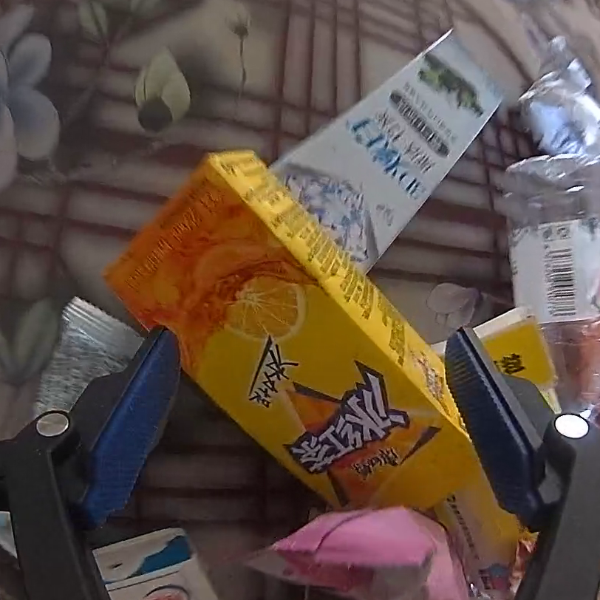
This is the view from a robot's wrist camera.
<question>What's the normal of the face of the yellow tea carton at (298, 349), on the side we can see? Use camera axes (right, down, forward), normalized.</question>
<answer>x=-0.22, y=0.36, z=-0.91</answer>
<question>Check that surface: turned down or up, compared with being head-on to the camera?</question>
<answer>Down.</answer>
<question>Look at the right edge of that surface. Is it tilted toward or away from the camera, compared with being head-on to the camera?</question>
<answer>Toward the camera.</answer>
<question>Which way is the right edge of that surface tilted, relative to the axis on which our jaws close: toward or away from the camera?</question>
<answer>Toward the camera.</answer>
